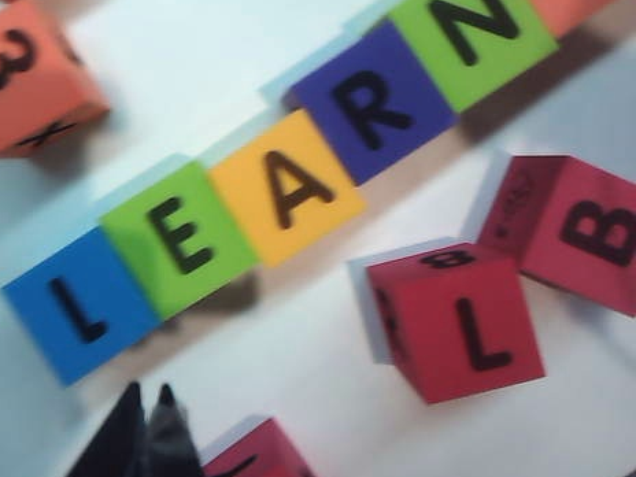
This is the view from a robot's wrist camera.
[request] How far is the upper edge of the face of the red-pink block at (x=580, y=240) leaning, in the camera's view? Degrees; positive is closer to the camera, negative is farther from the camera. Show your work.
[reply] Normal (right, down, forward): x=0.14, y=0.14, z=-0.98
Result: 8
